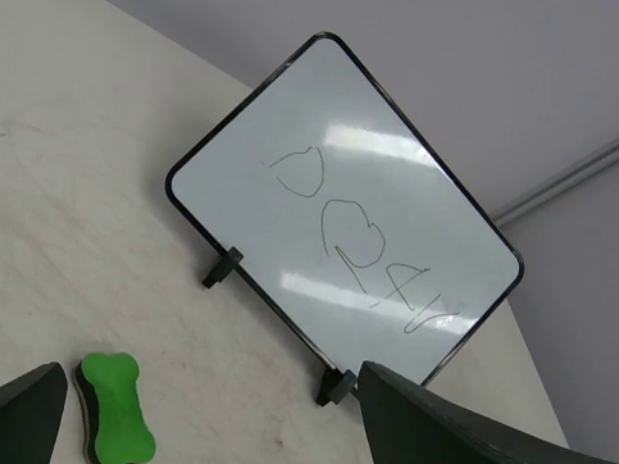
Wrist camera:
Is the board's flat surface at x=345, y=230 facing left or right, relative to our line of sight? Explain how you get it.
Normal (right, down, forward): (0.34, -0.13, -0.93)
Result: right
